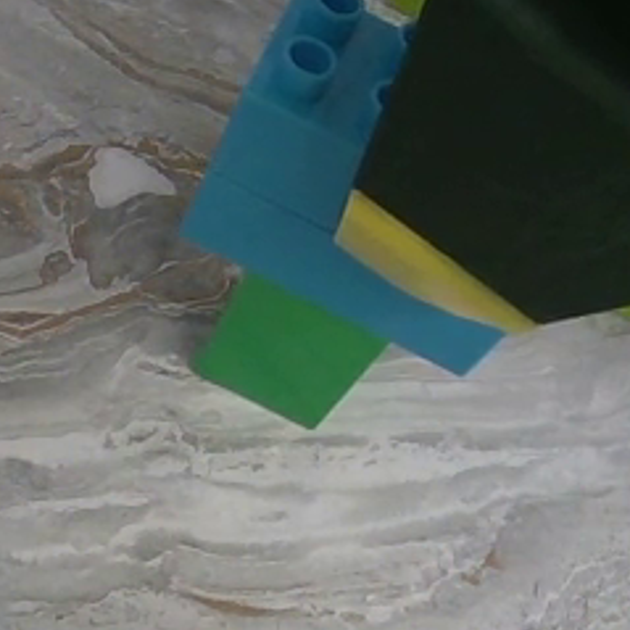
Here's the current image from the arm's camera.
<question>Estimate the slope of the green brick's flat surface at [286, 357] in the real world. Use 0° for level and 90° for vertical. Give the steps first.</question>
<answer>Normal (right, down, forward): x=-0.33, y=0.70, z=-0.64
Up: x=0.38, y=-0.54, z=-0.75
Result: 89 degrees.</answer>
